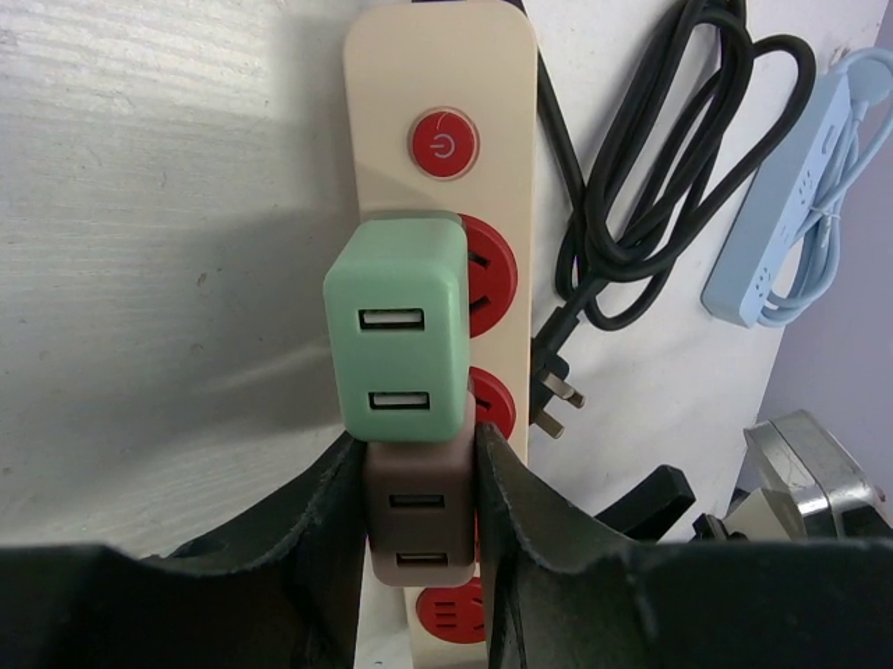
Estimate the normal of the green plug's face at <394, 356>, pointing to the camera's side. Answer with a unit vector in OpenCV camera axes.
(-0.01, 0.43, -0.91)
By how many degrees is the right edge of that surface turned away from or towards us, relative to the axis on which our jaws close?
1 degree towards
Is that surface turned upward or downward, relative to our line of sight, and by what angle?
28 degrees down
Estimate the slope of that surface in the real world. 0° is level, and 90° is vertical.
42 degrees
